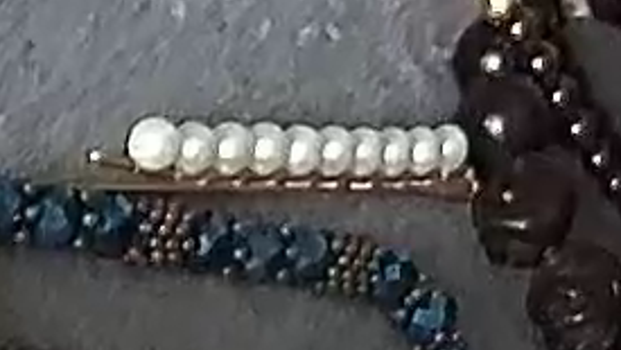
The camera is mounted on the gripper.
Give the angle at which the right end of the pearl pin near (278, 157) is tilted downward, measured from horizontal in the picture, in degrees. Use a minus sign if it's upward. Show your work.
Ends: right (468, 162); left (86, 149)
Result: 2
